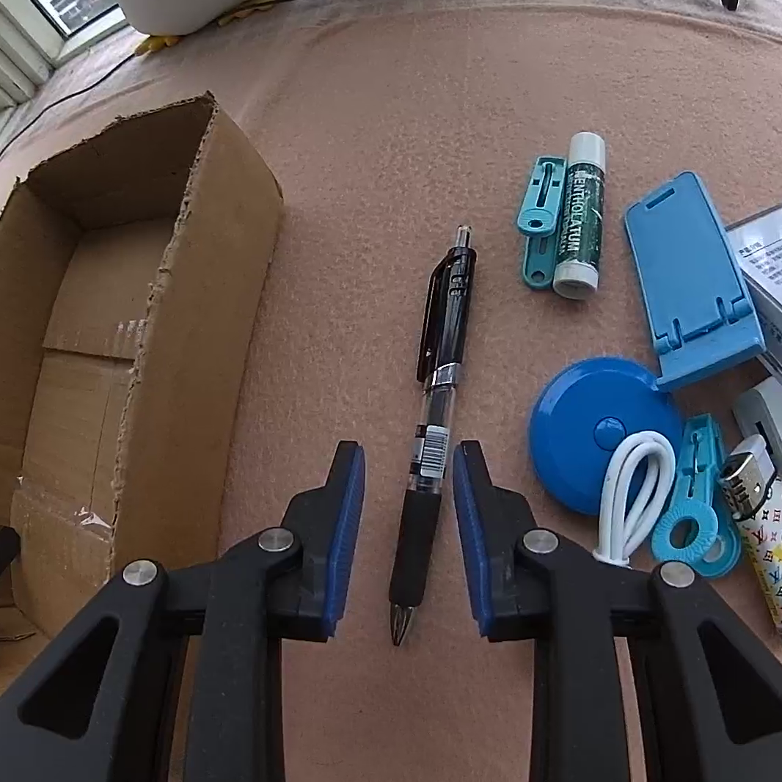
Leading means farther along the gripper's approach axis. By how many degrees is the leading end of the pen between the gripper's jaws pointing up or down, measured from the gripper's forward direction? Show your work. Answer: Ends: upper (457,224); lower (398,645)
Axis, lower to upper (right, down, forward): [0.15, -0.97, 0.17]
Fingers: [0.03, -0.37, 0.93]
Result: Up by 58 degrees
